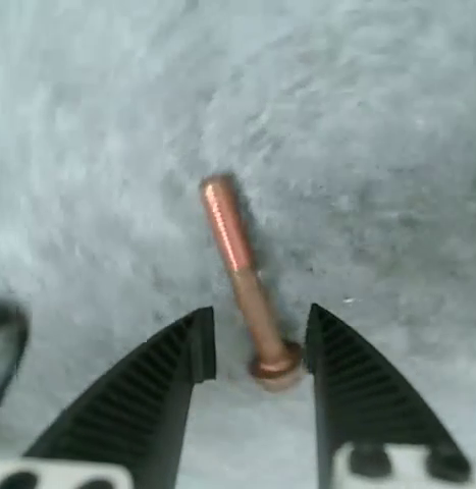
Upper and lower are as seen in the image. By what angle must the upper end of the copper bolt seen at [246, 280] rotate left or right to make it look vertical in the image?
Turn it 20 degrees right
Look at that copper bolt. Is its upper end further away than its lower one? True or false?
False
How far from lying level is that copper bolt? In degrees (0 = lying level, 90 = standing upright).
0 degrees
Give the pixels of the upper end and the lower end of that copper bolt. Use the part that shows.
[209, 177] and [285, 388]
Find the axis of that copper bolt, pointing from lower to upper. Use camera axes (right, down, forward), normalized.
[-0.30, -0.85, -0.43]
